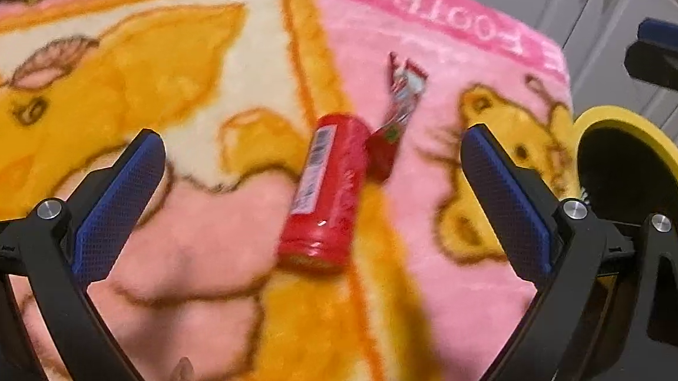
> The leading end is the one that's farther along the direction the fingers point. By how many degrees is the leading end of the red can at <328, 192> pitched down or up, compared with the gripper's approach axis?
21 degrees up.
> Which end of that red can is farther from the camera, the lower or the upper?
The upper end.
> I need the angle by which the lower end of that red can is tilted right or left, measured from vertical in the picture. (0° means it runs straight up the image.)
13 degrees left.
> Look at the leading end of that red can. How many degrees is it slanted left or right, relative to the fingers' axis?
14 degrees right.
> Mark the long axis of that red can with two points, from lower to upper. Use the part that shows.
<309, 271> and <345, 113>
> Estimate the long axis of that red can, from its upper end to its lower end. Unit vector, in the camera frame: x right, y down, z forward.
(-0.16, 0.86, -0.49)
